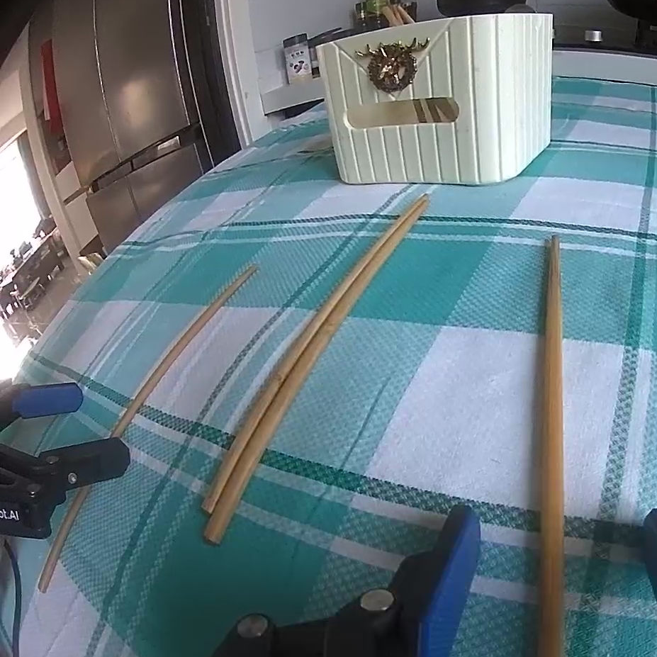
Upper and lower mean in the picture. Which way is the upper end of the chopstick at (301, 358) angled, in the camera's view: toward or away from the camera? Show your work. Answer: Ends: upper (427, 196); lower (205, 539)
Axis, lower to upper (right, down, forward): (0.47, -0.66, 0.58)
Result: Away
